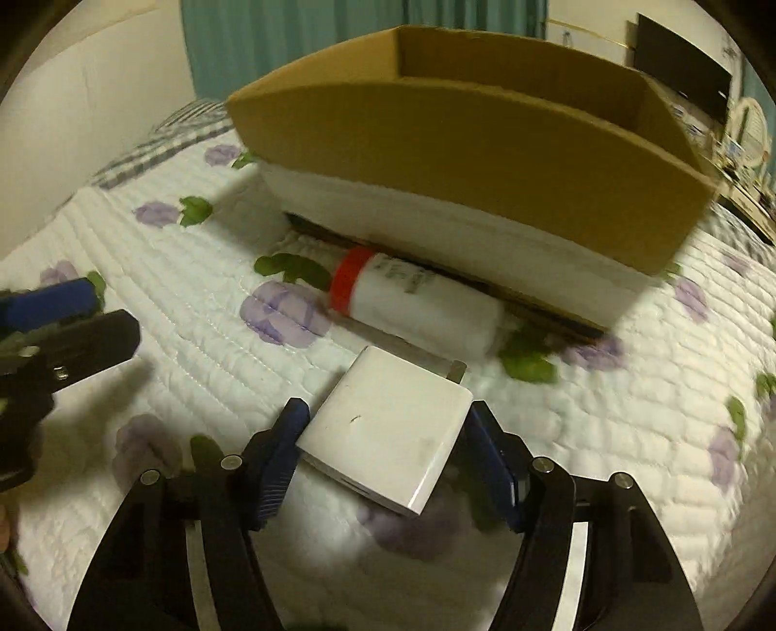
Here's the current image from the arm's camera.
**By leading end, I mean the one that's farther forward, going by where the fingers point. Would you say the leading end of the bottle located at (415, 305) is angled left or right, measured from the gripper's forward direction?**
left

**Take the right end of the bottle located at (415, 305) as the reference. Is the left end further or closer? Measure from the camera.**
further

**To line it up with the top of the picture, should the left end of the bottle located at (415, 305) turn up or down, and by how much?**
turn it down by 24 deg

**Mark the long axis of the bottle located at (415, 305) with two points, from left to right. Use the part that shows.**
(336, 270) and (494, 341)

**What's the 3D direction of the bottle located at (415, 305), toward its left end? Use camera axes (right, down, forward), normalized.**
(-0.89, -0.41, 0.21)

